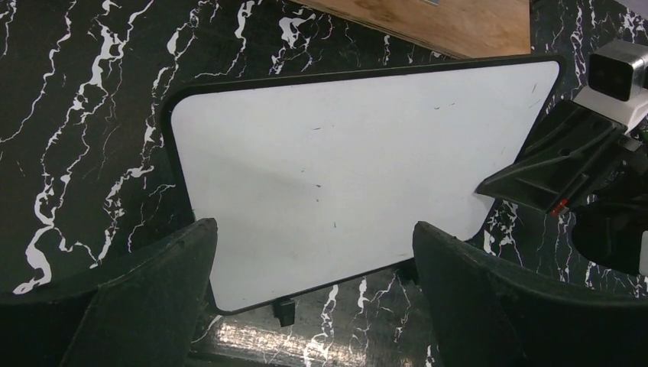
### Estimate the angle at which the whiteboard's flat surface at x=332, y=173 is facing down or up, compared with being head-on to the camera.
Down by 39 deg

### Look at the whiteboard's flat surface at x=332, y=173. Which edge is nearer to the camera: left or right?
Left

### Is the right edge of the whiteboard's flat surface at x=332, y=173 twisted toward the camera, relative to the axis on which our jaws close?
No

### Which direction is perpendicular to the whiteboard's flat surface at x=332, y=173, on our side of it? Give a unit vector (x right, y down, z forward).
[0.38, 0.60, -0.71]

